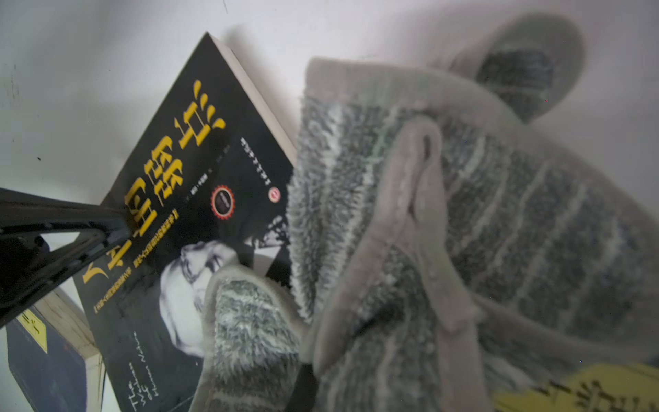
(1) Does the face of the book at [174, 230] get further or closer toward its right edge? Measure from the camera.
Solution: Closer.
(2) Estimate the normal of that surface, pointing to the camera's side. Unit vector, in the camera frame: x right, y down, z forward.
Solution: [-0.37, 0.06, -0.93]
